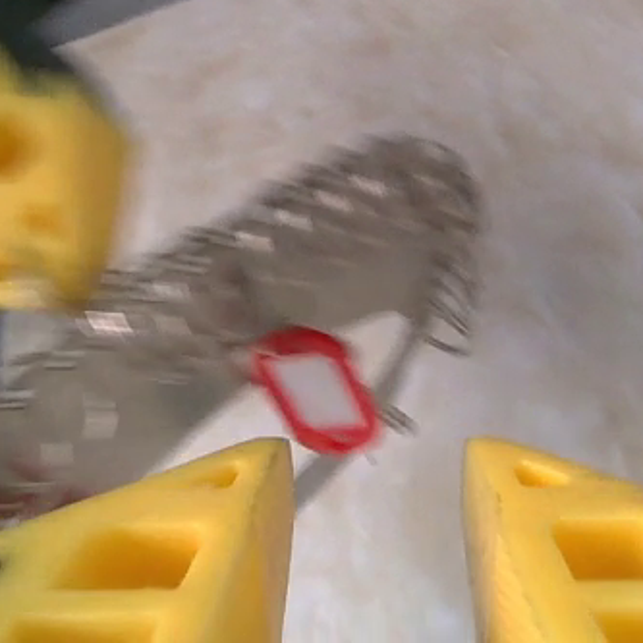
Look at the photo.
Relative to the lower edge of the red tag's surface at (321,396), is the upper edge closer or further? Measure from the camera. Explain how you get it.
Normal (right, down, forward): (0.12, 0.64, -0.76)
Result: closer
